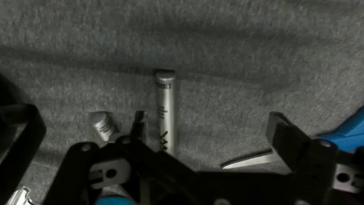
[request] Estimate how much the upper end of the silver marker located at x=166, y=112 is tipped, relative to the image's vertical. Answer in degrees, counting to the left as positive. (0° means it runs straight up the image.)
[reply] 2
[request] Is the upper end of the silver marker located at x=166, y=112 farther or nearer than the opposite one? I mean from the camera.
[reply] Nearer
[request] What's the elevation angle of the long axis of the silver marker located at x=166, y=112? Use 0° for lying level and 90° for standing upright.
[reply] 4 degrees
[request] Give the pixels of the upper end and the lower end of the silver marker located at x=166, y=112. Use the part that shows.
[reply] x=164, y=70 and x=168, y=155
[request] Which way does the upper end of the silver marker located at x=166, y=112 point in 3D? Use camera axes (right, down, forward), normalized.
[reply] x=0.00, y=-0.86, z=-0.51
